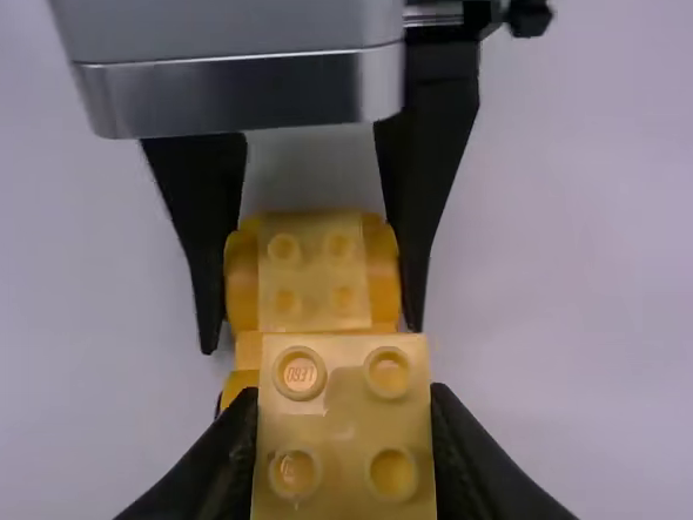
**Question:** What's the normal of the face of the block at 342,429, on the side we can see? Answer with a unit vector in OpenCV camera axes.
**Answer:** x=-0.02, y=-0.37, z=-0.93

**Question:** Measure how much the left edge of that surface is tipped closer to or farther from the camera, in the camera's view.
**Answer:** Farther by 2 degrees.

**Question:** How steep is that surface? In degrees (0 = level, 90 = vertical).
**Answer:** 5 degrees.

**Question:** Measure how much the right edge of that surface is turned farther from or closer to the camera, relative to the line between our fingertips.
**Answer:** Closer by 1 degree.

